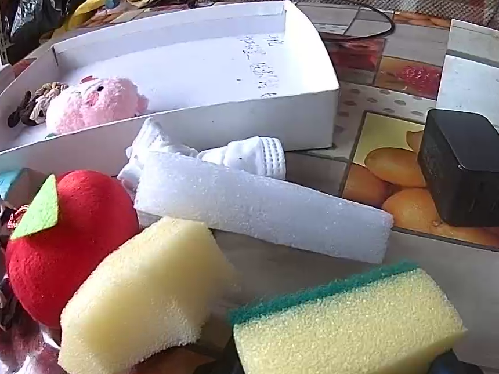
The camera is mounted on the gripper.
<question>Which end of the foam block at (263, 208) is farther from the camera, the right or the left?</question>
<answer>The right end.</answer>
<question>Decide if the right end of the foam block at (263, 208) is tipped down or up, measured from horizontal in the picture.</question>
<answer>Down.</answer>
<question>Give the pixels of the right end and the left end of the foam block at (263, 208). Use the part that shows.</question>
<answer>(387, 243) and (140, 175)</answer>
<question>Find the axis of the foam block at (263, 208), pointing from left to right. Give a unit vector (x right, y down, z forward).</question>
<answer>x=0.95, y=0.28, z=0.14</answer>
